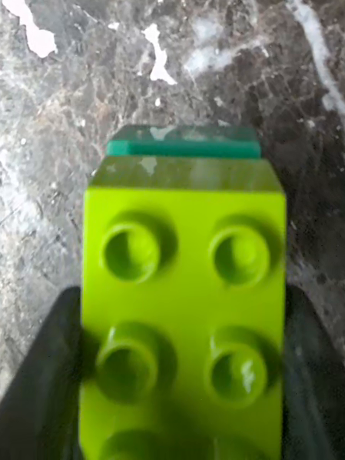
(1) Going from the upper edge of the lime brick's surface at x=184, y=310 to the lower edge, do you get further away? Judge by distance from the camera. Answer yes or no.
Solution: Yes
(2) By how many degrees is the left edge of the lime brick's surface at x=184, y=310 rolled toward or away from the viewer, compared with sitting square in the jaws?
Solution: 2 degrees away
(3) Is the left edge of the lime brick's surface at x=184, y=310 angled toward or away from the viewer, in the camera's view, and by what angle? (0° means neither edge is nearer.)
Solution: 1 degree away
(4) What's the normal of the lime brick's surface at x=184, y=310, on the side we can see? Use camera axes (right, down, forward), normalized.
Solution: x=-0.04, y=0.26, z=-0.97
